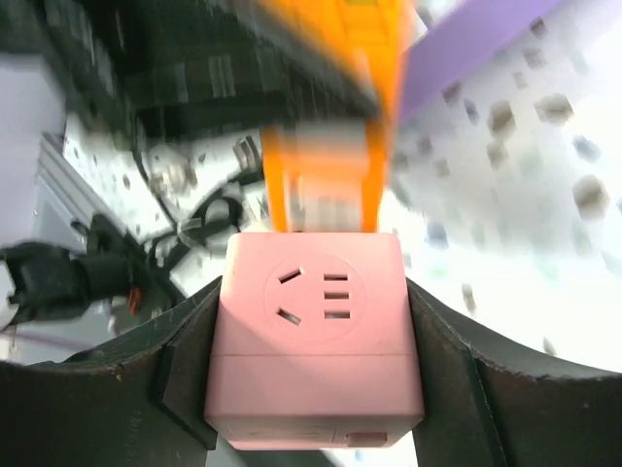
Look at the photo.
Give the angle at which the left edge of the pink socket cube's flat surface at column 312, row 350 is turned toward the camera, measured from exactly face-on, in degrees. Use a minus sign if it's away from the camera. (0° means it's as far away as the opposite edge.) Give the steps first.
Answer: Normal (right, down, forward): [0.02, -0.58, -0.81]
Result: 1
